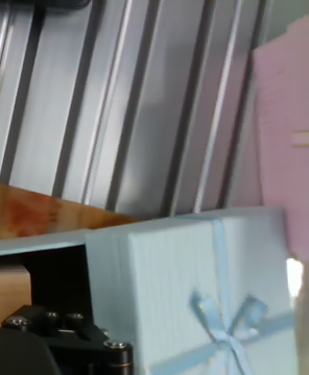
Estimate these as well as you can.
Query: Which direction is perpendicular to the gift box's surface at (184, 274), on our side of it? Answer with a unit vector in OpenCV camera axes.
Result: (0.76, -0.05, -0.65)
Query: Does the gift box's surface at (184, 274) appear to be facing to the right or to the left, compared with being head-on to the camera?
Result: to the right
